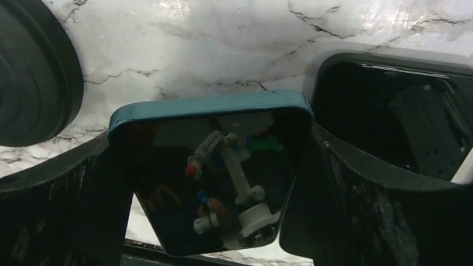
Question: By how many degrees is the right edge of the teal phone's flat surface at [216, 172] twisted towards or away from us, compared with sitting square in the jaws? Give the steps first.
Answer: Normal (right, down, forward): [0.11, 0.74, -0.67]
Line between the fingertips: [1.00, -0.01, 0.02]
Result: 5 degrees away from us.

